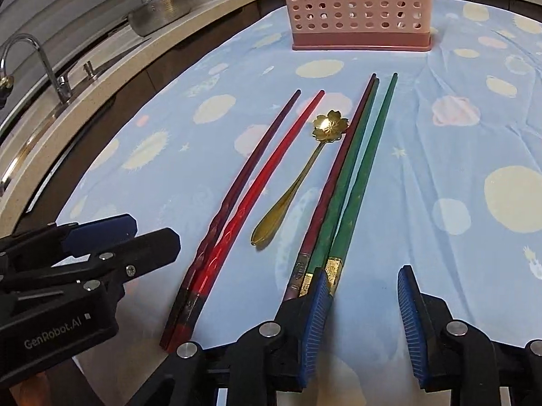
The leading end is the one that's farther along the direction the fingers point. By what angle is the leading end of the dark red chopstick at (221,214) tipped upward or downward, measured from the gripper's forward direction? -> 38 degrees up.
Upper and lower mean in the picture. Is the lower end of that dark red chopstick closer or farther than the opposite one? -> Closer.
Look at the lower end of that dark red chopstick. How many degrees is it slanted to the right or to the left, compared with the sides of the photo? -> 28 degrees left.
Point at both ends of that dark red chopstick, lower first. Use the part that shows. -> (163,348) and (301,90)
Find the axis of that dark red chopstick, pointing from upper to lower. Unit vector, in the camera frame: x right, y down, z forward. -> x=-0.38, y=0.78, z=-0.50
